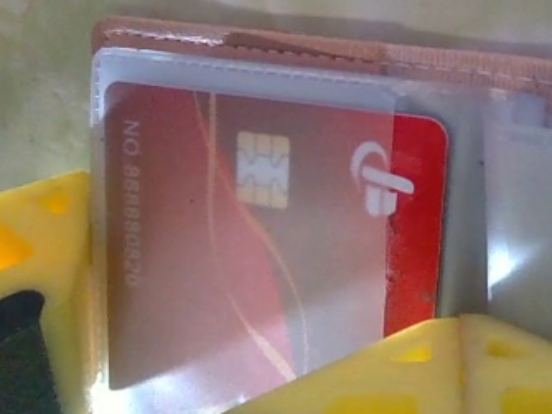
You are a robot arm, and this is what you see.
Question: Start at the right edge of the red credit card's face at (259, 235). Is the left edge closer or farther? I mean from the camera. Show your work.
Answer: Normal (right, down, forward): x=-0.51, y=0.29, z=-0.81
Result: farther

